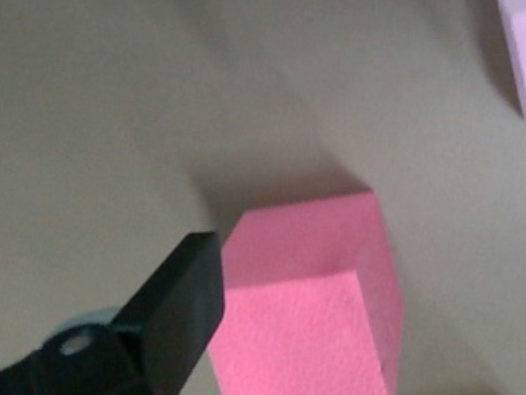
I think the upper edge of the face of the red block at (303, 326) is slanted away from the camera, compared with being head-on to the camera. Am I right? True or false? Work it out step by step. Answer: Normal (right, down, forward): (-0.27, 0.43, -0.86)
Result: False.
